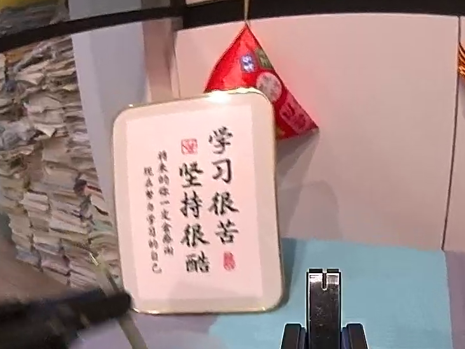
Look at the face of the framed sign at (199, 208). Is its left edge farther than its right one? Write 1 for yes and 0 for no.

1

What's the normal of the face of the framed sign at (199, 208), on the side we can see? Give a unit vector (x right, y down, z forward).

(-0.20, -0.06, -0.98)

